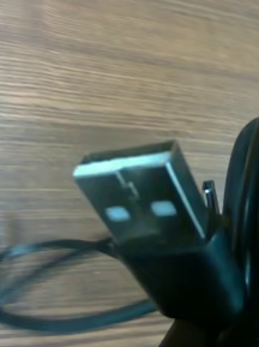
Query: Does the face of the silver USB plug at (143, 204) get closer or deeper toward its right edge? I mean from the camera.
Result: Closer
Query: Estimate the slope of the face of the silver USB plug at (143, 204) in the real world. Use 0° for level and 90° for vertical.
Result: 48°
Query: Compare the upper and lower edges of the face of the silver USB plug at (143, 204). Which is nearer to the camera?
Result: Upper
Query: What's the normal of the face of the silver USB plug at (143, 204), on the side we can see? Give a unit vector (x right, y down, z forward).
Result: (-0.24, 0.55, -0.80)
